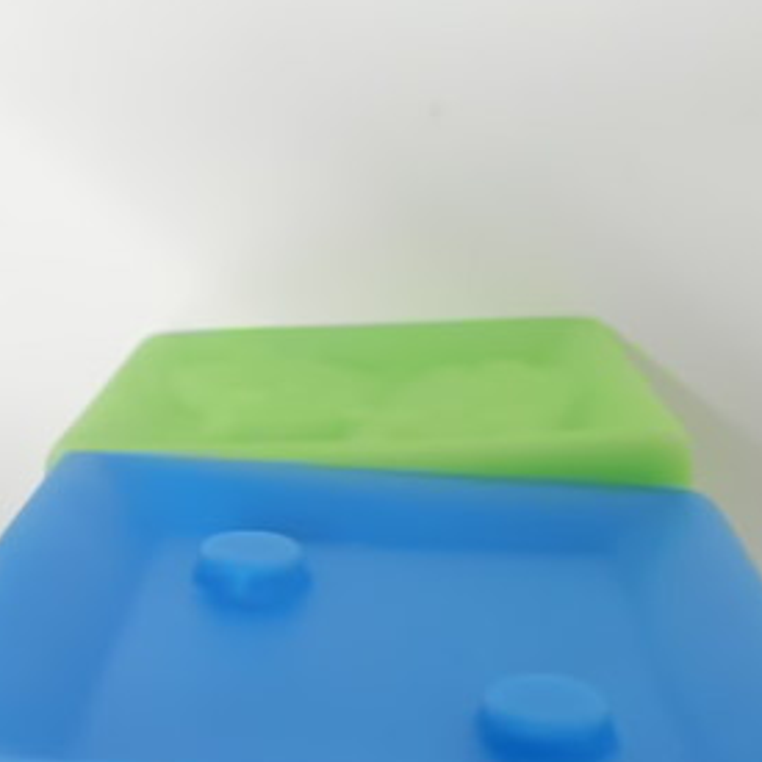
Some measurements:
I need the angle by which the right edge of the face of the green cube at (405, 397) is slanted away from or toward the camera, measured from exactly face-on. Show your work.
Normal (right, down, forward): (-0.02, -0.97, -0.25)
Result: Toward by 3 degrees.

